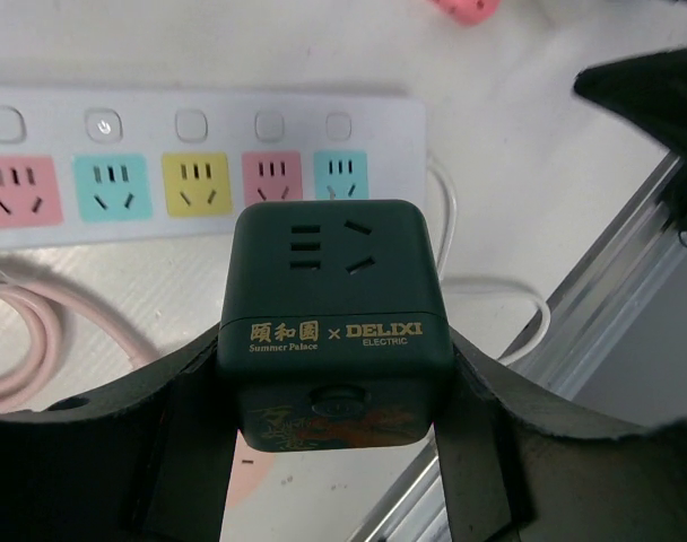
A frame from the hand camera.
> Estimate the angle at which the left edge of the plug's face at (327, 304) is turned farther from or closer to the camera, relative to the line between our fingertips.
closer to the camera by 1 degree
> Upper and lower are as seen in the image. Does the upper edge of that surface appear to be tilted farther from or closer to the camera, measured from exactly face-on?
farther from the camera
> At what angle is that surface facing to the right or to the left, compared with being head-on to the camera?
to the left by 3 degrees
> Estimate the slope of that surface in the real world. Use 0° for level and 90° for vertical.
53 degrees
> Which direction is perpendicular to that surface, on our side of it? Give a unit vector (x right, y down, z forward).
(-0.01, -0.62, -0.78)
